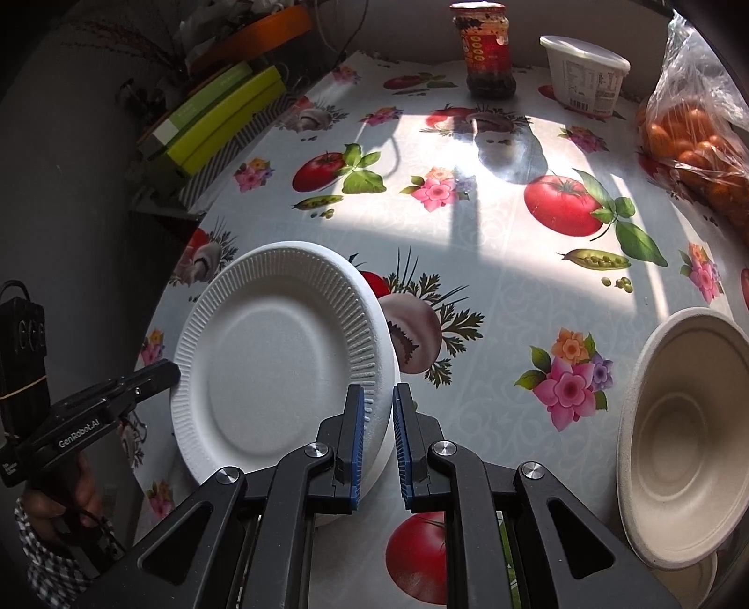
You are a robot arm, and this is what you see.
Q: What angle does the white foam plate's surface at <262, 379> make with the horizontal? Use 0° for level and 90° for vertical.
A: 4°
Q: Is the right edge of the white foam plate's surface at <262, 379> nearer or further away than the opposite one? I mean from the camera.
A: Nearer
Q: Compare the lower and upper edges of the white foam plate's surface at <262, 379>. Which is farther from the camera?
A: The upper edge
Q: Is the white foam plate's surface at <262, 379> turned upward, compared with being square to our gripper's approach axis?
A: Yes
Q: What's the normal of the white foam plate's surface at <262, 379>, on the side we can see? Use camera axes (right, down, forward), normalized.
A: (-0.32, -0.37, -0.87)
